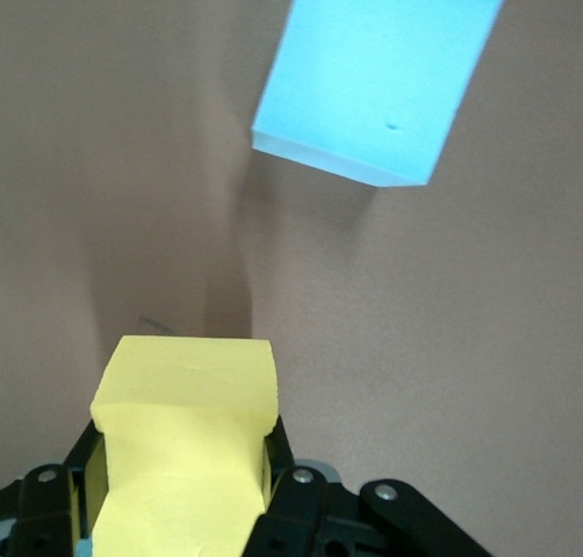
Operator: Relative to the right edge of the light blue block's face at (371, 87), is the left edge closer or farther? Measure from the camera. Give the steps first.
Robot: Normal (right, down, forward): [0.09, 0.19, -0.98]
Result: closer
